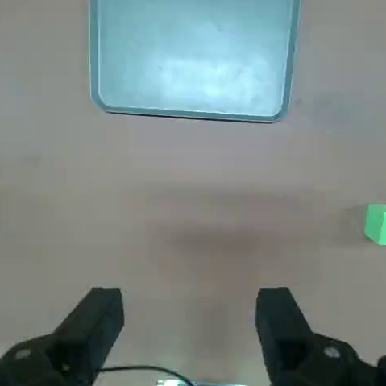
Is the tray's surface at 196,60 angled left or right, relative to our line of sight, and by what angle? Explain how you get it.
Normal (right, down, forward): x=-0.09, y=0.20, z=-0.98
Result: left by 4 degrees

